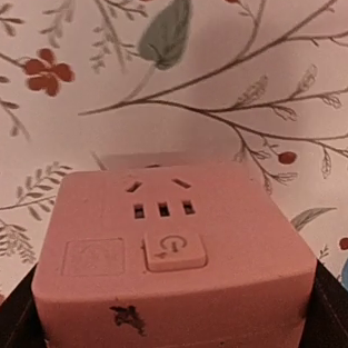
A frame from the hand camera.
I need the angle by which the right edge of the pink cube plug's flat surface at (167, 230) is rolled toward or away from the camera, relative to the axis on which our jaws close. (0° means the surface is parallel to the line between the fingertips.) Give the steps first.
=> Normal (right, down, forward): (-0.02, -0.90, -0.44)
Line between the fingertips: (1.00, -0.02, -0.01)
Result: 0°
